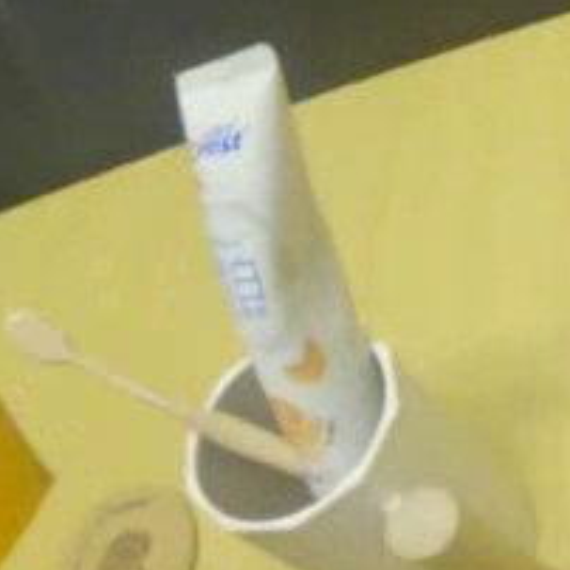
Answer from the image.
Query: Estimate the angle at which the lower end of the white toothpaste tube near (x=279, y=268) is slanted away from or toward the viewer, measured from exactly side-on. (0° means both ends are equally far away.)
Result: away by 8 degrees
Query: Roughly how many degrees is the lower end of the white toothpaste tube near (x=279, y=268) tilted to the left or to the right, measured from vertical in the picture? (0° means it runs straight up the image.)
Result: right by 18 degrees
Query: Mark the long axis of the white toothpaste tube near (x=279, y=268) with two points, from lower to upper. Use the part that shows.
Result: (x=356, y=478) and (x=221, y=52)
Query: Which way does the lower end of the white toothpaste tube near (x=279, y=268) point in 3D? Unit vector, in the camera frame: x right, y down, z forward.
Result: (0.27, 0.95, 0.15)
